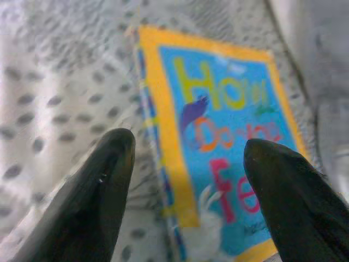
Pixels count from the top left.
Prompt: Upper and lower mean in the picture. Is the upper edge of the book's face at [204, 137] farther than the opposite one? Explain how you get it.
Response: Normal (right, down, forward): [0.44, -0.33, -0.84]
Result: yes

